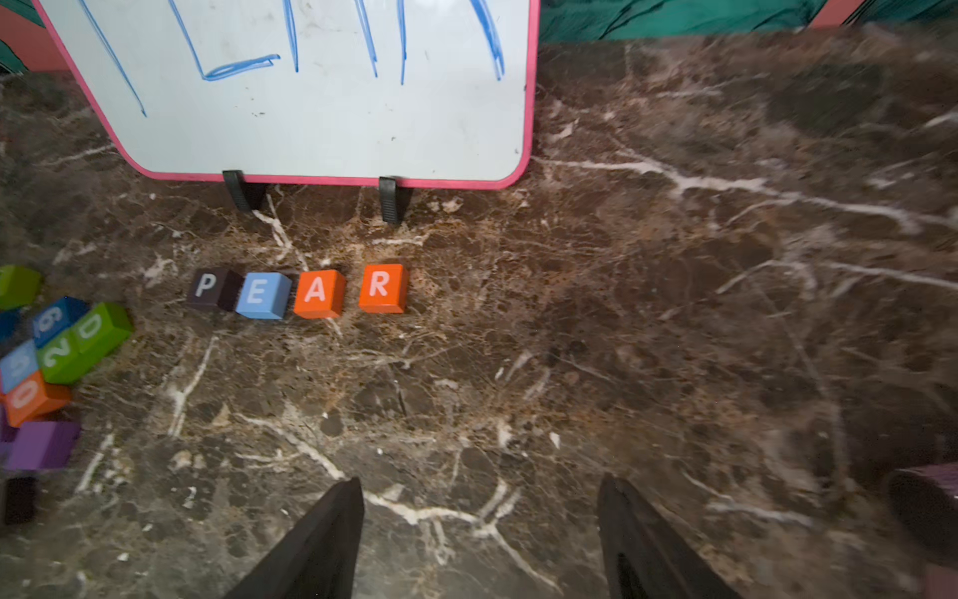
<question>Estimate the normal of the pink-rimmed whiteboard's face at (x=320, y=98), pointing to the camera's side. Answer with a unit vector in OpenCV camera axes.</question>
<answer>(-0.17, 0.57, -0.81)</answer>
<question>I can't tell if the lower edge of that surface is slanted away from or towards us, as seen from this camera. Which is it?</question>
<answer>Away</answer>
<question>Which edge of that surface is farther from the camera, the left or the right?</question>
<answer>Left</answer>
